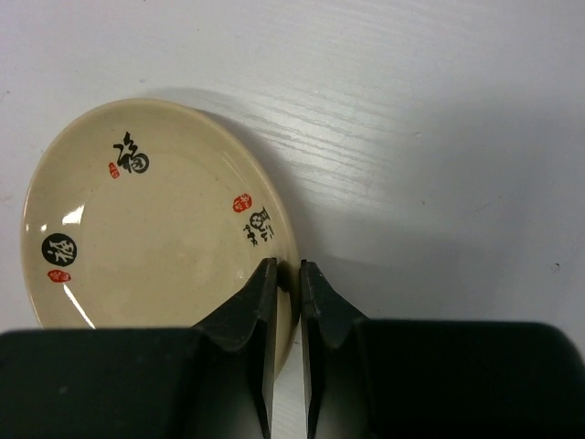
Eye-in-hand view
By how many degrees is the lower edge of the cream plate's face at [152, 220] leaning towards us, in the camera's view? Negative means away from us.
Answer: -16
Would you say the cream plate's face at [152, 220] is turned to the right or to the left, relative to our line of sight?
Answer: Left
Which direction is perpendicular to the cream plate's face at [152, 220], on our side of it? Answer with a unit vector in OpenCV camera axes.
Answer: x=-0.23, y=0.23, z=-0.95
